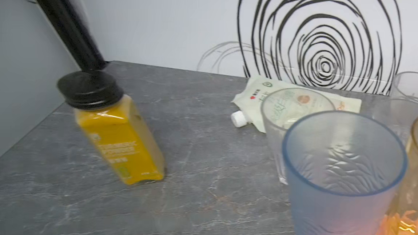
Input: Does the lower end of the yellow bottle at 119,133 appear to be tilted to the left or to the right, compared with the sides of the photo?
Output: To the right.
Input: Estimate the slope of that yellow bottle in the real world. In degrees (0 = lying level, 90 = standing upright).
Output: 86 degrees.
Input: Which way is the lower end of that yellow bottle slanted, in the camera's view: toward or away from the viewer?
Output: Away from the viewer.
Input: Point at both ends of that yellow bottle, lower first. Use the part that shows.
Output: 151,183 and 80,71
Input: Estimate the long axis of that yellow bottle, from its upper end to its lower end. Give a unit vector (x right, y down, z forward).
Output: [0.21, 0.86, 0.46]
